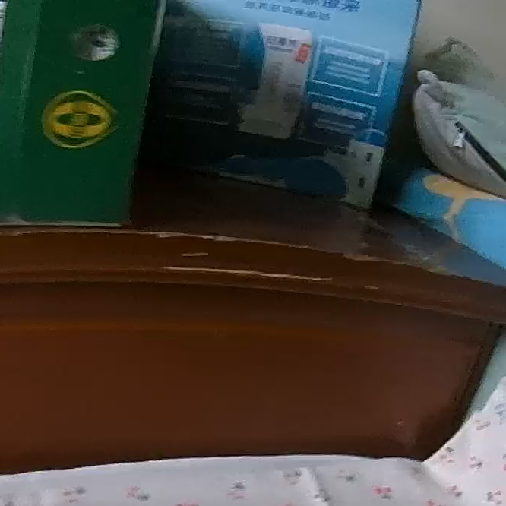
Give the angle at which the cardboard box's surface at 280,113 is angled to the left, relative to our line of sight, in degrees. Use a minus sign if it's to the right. 5
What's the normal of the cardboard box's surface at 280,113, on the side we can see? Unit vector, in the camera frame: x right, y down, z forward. x=-0.14, y=0.23, z=-0.96
